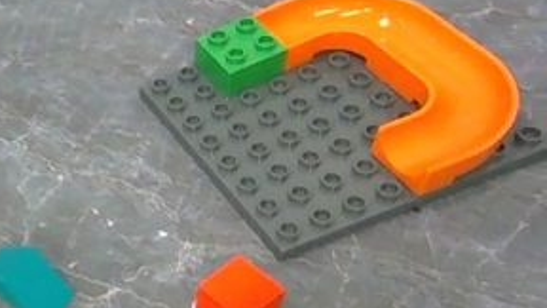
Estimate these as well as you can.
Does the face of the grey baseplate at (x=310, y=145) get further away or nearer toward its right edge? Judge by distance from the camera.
further away

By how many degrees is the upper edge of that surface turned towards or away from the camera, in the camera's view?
away by 38 deg

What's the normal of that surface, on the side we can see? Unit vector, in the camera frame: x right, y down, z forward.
[0.09, -0.60, -0.79]

